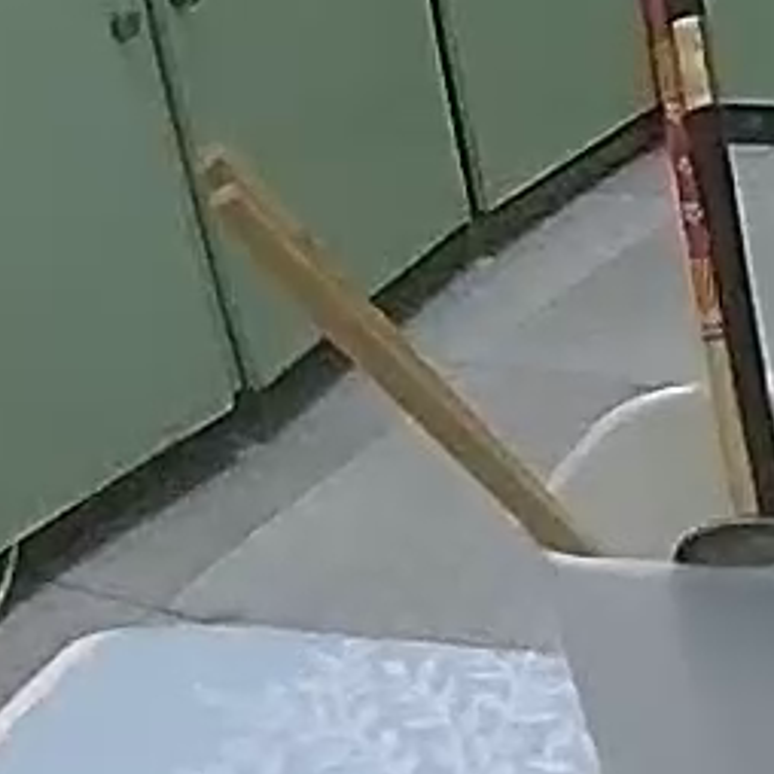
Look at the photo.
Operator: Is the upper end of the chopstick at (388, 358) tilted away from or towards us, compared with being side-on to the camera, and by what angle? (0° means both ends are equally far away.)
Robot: towards us by 25°
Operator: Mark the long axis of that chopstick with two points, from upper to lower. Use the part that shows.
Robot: (198, 158) and (584, 555)
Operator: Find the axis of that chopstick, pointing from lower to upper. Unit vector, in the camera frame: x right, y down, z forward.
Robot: x=-0.65, y=-0.64, z=-0.42
